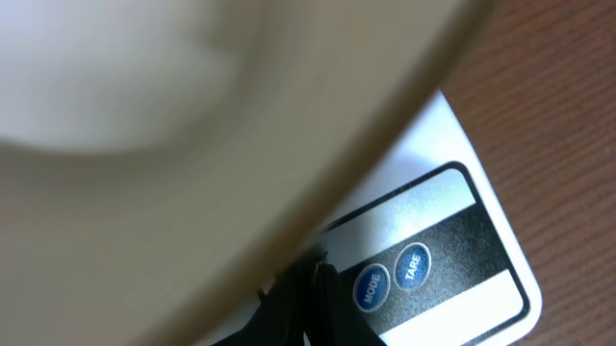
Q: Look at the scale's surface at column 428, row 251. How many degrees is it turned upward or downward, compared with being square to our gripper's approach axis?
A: up by 26°
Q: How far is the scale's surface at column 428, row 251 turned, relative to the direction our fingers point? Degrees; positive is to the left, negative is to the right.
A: -1
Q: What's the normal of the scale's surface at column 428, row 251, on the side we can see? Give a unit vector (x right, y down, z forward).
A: (0.01, 0.00, -1.00)
